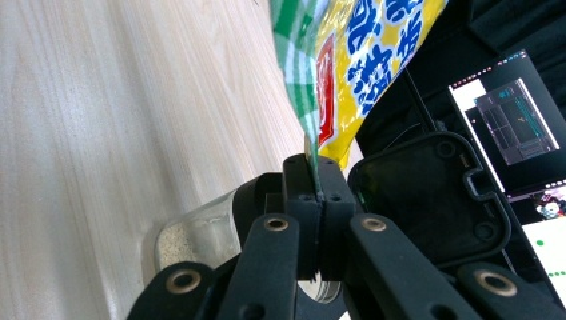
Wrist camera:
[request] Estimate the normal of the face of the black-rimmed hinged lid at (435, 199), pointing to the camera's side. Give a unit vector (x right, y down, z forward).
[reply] [-0.40, -0.11, -0.91]
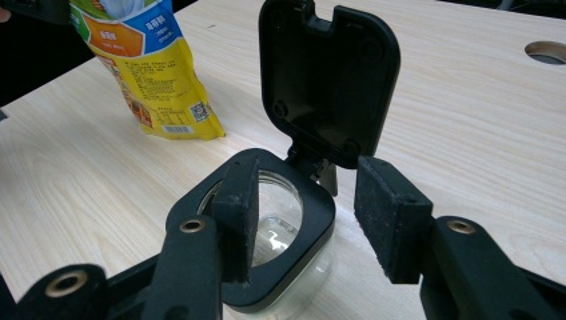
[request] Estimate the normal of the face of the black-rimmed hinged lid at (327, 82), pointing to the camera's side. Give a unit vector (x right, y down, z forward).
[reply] [-0.72, 0.48, -0.50]
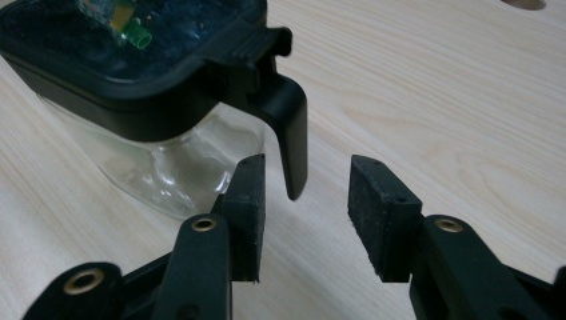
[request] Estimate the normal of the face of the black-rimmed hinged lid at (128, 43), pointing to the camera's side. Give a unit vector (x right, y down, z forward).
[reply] [0.05, -0.54, -0.84]
